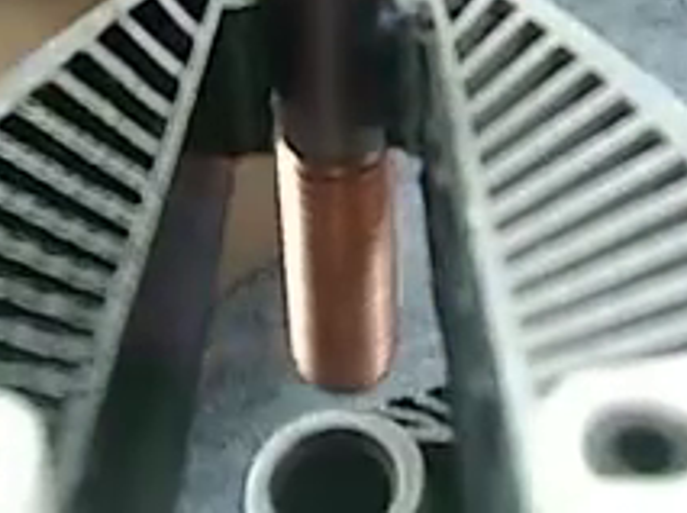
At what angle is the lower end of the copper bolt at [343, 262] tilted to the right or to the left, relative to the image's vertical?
Right by 2 degrees.

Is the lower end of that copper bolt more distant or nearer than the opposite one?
More distant.

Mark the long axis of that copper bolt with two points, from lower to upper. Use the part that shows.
[347, 391] and [338, 140]

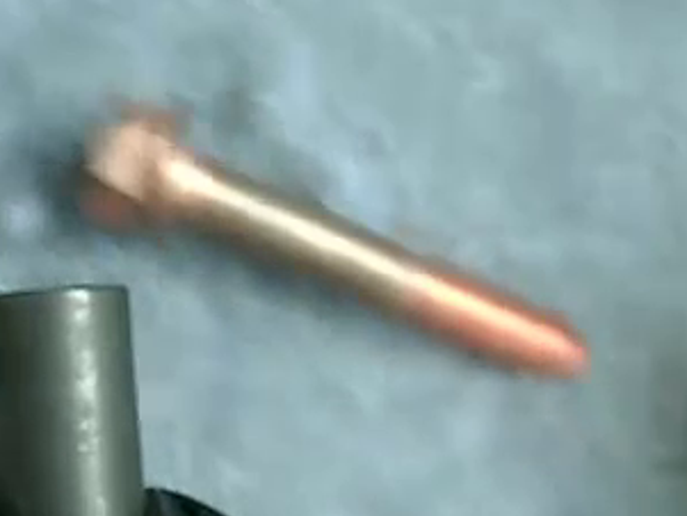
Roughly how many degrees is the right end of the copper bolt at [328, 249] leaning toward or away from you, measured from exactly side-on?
Away by 24 degrees.

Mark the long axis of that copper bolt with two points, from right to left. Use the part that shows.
[588, 360] and [89, 148]

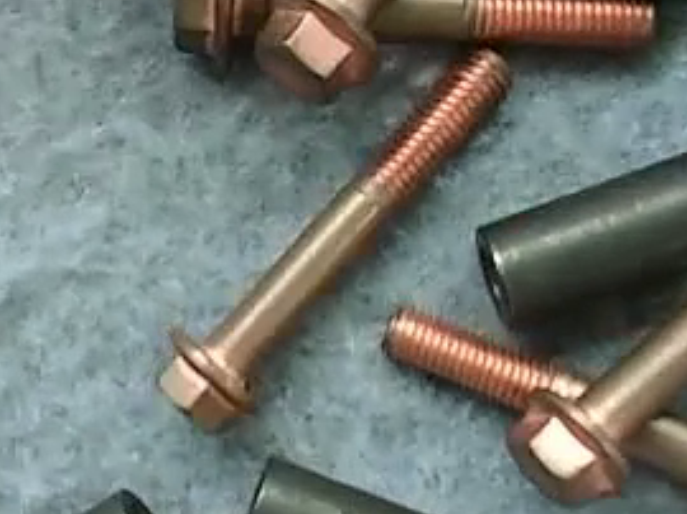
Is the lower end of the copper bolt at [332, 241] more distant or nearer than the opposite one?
Nearer.

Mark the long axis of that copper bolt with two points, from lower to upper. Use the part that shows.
[180, 409] and [499, 56]

